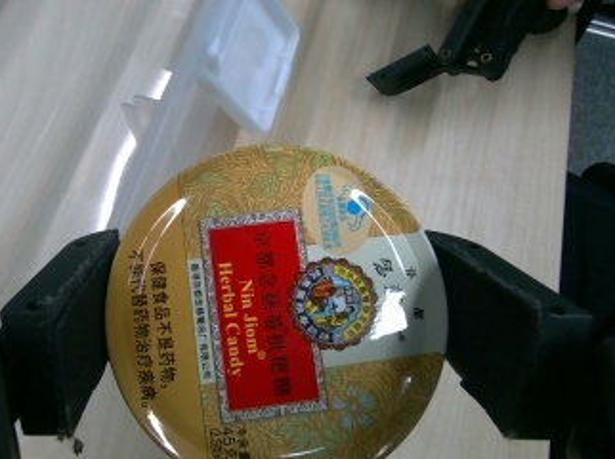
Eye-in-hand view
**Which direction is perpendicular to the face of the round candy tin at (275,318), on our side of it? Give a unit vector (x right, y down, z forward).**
[0.19, -0.12, -0.97]

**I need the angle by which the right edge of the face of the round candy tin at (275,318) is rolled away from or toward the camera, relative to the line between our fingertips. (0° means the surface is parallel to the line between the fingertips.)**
1 degree away.

